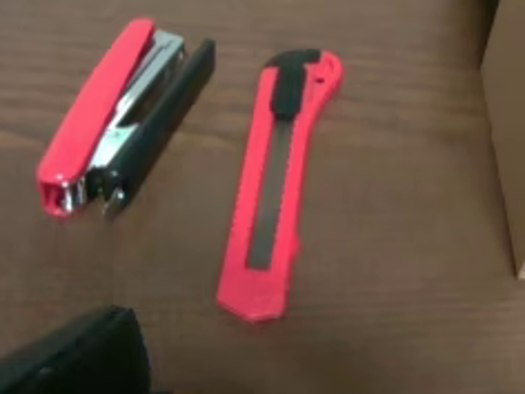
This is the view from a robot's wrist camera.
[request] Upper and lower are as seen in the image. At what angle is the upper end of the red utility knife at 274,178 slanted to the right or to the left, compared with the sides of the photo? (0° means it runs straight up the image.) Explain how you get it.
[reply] Ends: upper 302,46; lower 245,319
Result: right by 12°
